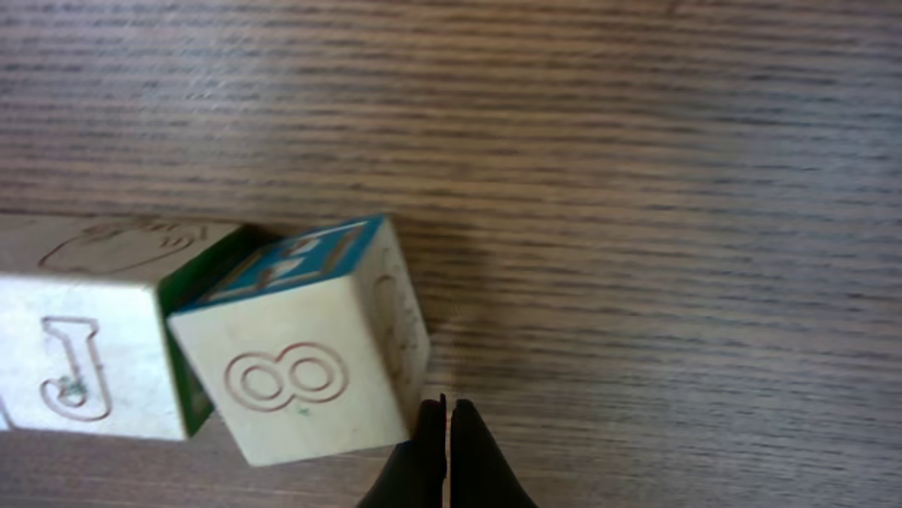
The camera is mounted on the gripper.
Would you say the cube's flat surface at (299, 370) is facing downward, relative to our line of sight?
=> Yes
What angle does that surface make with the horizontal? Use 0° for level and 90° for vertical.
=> 3°
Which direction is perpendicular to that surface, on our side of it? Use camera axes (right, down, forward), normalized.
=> [0.01, 0.35, -0.94]
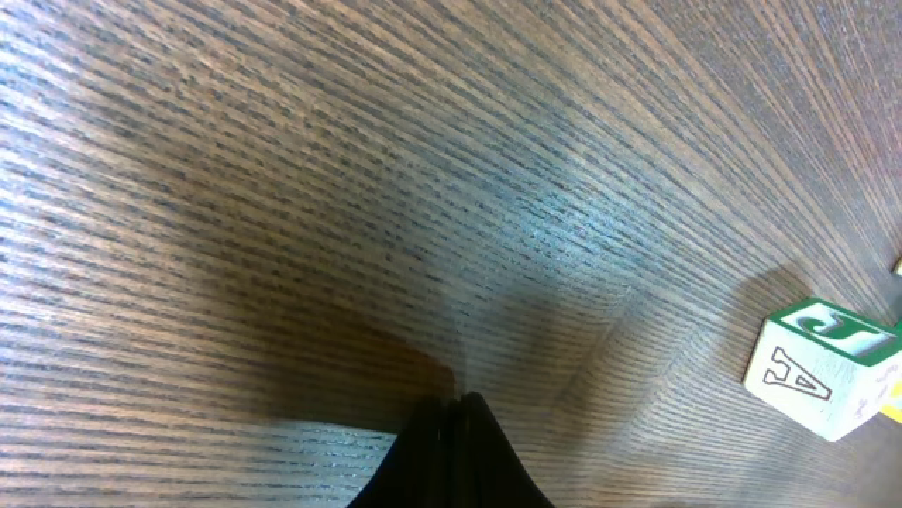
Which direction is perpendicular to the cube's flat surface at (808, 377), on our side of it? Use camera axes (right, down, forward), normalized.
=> [-0.89, 0.21, -0.41]
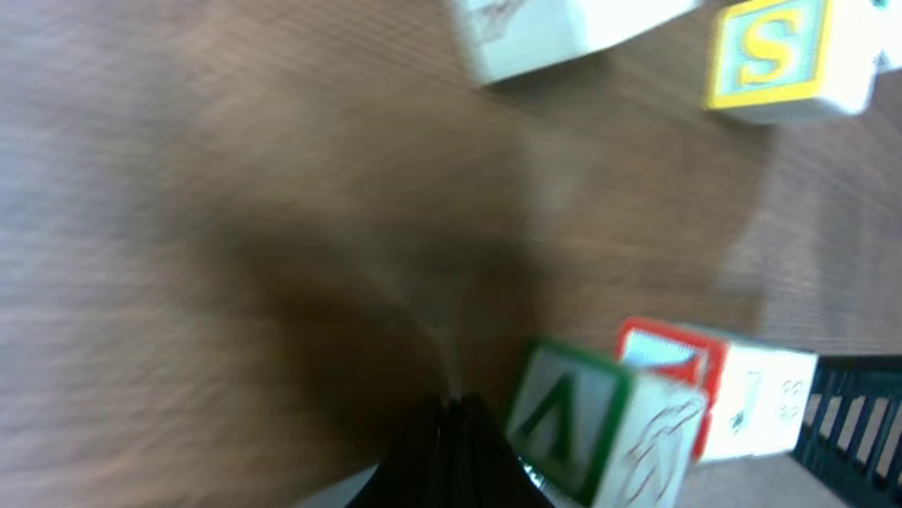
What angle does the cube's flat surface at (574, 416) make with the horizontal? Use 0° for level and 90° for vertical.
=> 89°
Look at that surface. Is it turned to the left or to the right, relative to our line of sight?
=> To the left
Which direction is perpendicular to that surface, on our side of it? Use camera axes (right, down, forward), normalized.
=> [-0.72, -0.40, -0.56]
